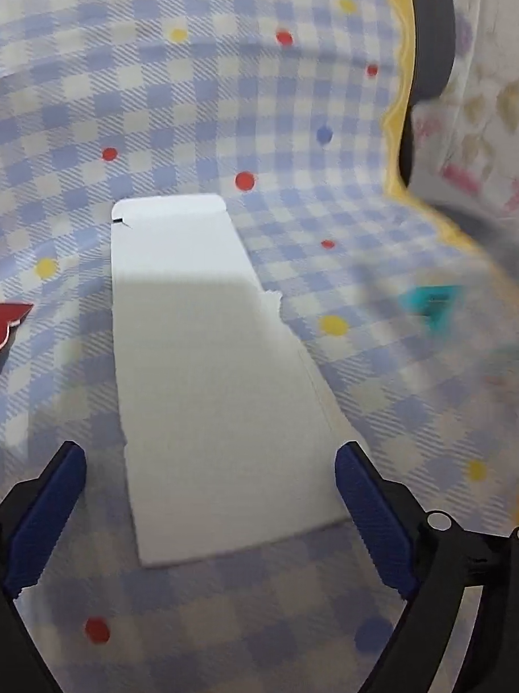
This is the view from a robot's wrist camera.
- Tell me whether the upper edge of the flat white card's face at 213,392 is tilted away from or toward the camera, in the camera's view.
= Away from the camera
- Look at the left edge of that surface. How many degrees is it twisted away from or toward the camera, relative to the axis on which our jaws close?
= Toward the camera by 2°
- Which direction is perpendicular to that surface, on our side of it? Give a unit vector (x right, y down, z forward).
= x=0.16, y=-0.62, z=-0.77
